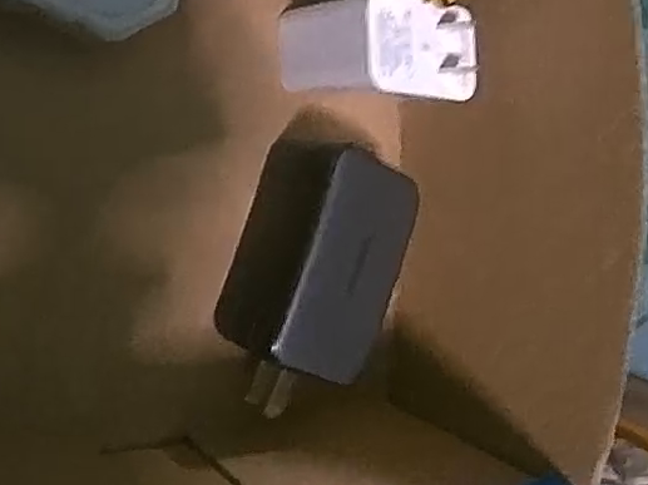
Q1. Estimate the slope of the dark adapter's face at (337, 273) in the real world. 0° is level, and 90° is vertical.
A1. 1°

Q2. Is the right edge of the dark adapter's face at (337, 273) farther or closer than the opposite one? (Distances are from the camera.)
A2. farther

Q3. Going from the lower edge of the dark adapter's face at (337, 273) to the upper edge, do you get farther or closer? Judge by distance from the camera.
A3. closer

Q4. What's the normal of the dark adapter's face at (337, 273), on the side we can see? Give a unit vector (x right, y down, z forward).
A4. (0.60, 0.14, -0.79)

